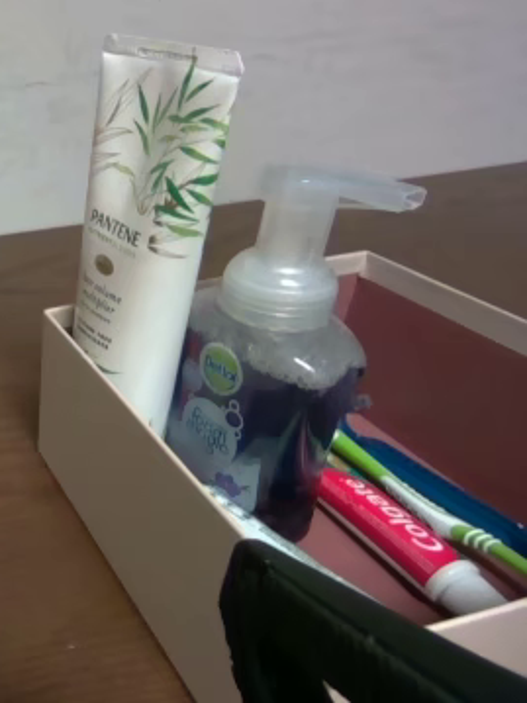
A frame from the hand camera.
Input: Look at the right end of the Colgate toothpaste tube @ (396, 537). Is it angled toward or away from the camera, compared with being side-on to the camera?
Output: toward
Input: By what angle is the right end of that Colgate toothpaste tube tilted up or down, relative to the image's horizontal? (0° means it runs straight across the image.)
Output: down by 40°
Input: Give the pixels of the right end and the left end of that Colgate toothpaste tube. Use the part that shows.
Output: (488, 613) and (321, 473)
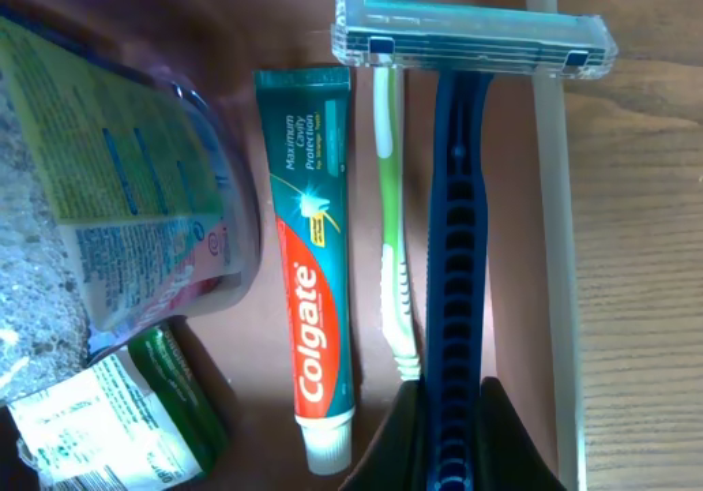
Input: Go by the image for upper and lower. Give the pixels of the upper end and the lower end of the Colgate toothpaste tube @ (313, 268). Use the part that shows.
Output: (296, 66) and (333, 473)
